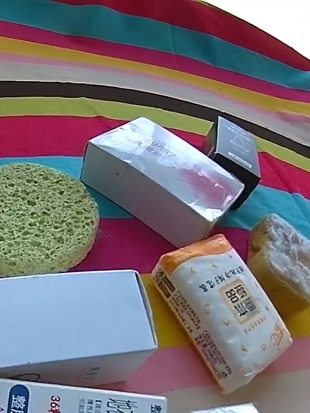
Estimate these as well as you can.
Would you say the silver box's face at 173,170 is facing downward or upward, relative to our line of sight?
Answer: Upward.
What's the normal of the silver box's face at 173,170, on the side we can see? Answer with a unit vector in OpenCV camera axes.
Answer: x=0.36, y=-0.67, z=-0.65
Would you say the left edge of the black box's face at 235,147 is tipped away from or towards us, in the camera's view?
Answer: Towards us.
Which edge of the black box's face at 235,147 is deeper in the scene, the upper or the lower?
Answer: The upper edge.
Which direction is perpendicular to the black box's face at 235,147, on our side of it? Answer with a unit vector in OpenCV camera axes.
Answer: x=0.36, y=-0.69, z=-0.62
